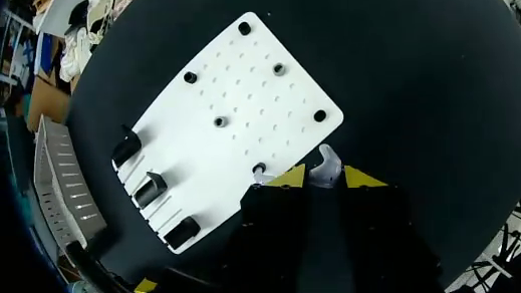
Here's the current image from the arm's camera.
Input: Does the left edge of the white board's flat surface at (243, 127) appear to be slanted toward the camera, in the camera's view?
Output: nope
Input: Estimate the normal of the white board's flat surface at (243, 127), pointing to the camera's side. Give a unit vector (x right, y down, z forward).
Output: (-0.21, 0.14, -0.97)
